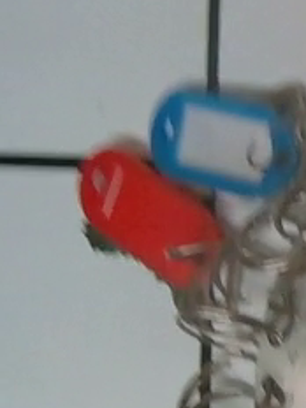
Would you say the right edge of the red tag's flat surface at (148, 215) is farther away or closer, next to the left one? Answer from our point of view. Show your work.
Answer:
Normal (right, down, forward): [-0.76, -0.03, -0.65]
Result: closer
